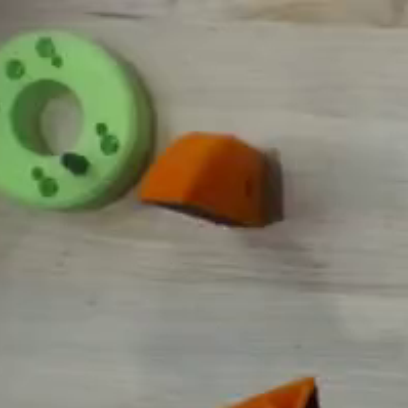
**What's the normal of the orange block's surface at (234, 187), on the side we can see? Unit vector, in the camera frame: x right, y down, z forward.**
[0.91, 0.01, -0.41]

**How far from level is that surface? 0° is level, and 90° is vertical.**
90°

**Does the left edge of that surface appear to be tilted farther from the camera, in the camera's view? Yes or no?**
no

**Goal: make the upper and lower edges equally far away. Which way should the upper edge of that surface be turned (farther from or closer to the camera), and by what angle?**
turn it farther from the camera by 1°

